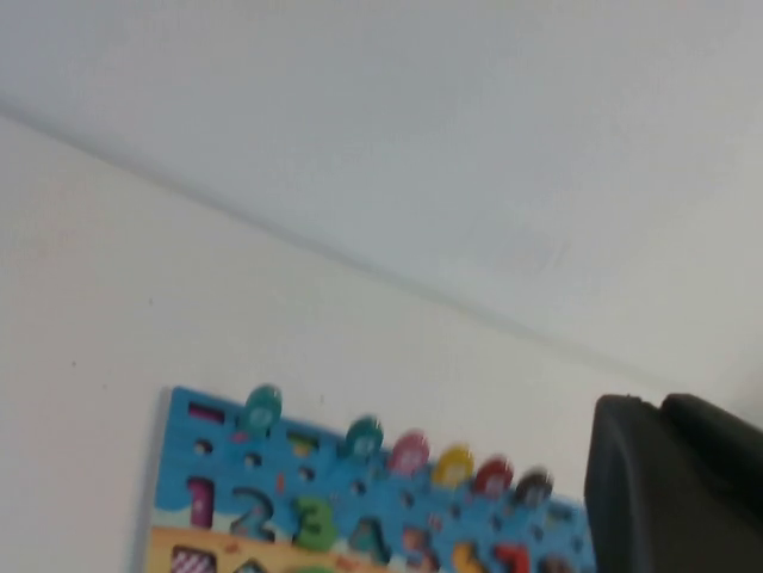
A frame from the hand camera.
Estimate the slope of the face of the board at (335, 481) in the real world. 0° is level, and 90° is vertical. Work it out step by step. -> Normal (right, down, forward): x=0.48, y=-0.77, z=-0.41
Up: x=0.49, y=-0.78, z=-0.38
Result: 2 degrees
